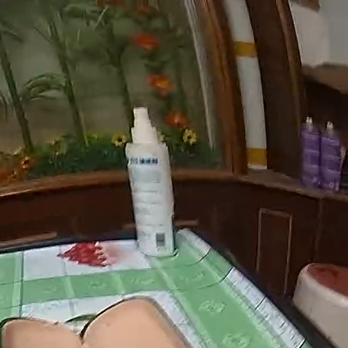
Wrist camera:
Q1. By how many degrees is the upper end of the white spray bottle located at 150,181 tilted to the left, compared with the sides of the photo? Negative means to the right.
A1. 5

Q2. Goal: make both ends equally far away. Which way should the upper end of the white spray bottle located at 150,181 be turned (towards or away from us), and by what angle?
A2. turn it 7° away from us

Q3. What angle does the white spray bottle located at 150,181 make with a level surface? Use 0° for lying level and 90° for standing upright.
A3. 87°

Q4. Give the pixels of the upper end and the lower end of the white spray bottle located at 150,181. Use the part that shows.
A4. 141,107 and 155,256

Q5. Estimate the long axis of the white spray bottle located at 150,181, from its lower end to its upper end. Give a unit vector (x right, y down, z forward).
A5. (-0.01, -1.00, -0.09)

